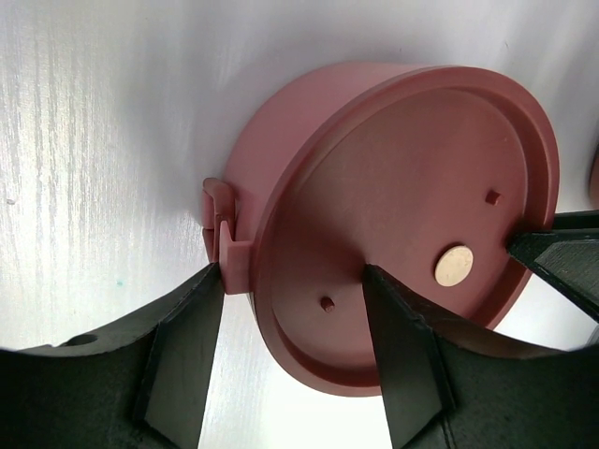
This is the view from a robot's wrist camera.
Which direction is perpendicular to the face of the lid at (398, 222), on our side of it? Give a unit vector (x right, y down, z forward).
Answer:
[0.39, 0.40, -0.83]
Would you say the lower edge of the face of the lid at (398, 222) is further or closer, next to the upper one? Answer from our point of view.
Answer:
further
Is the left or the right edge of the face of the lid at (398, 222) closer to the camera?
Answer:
the left edge
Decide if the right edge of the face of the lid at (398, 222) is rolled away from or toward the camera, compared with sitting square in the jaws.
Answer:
away from the camera
